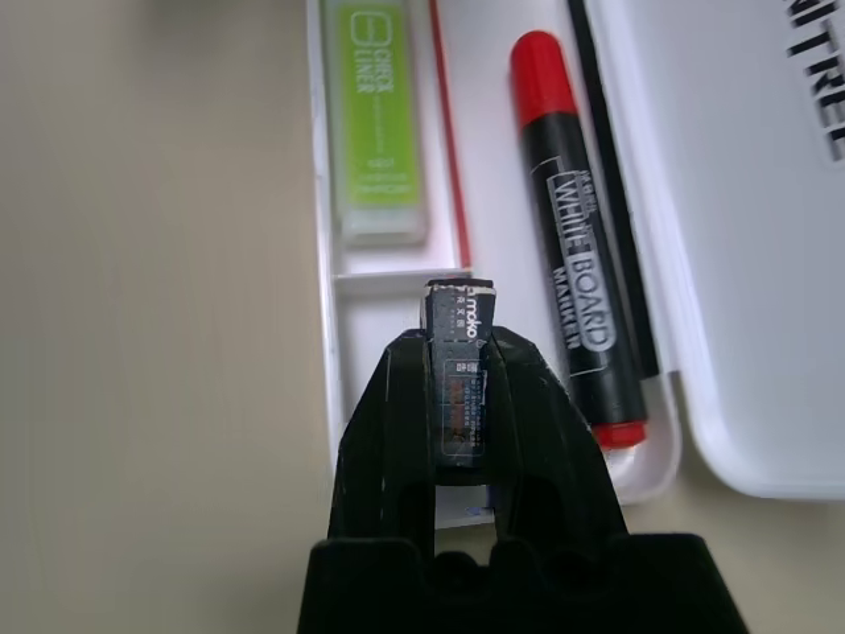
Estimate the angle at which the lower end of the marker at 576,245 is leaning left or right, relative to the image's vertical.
right by 12°
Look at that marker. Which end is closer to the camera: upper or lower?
lower
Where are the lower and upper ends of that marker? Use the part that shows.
618,448 and 530,32
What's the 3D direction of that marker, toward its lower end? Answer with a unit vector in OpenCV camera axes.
[0.12, 0.96, -0.24]
